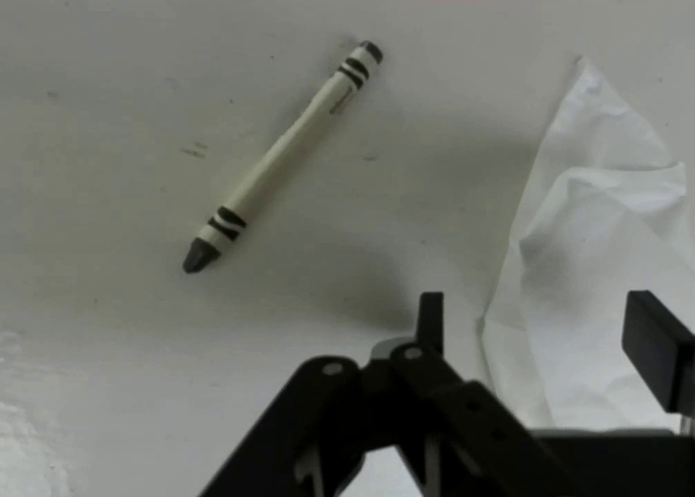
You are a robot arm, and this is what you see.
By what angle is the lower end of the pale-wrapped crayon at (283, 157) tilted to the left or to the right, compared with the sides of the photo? Left by 40 deg
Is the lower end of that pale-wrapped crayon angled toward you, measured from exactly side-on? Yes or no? Yes
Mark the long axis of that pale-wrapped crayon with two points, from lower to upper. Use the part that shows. (187, 274) and (376, 45)
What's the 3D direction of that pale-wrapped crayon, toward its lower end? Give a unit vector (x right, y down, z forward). (-0.58, 0.80, -0.17)
